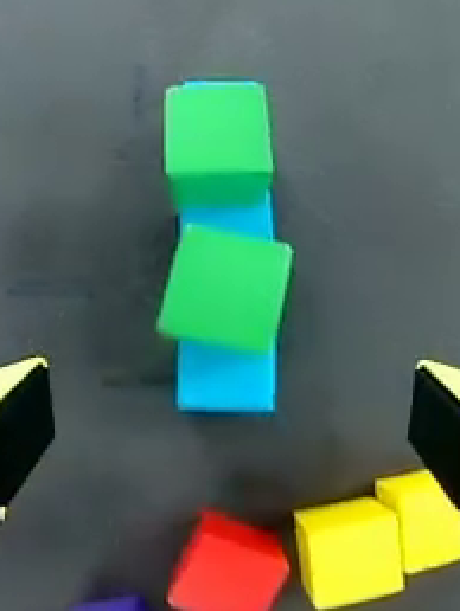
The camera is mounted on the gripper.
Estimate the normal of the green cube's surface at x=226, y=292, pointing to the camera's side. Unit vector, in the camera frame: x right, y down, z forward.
x=0.01, y=-0.18, z=-0.98
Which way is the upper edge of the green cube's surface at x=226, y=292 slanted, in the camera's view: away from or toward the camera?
Away
